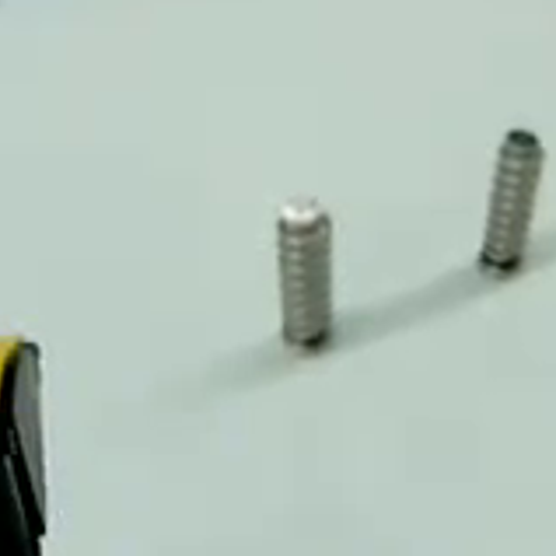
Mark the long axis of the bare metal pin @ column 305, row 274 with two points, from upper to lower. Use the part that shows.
column 303, row 200 and column 308, row 348
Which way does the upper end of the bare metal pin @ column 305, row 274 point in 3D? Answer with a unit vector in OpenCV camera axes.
(-0.04, -0.69, -0.73)
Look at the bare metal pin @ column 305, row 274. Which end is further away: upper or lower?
the lower end
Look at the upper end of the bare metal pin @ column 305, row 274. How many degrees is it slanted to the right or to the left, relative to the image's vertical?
to the left by 2°
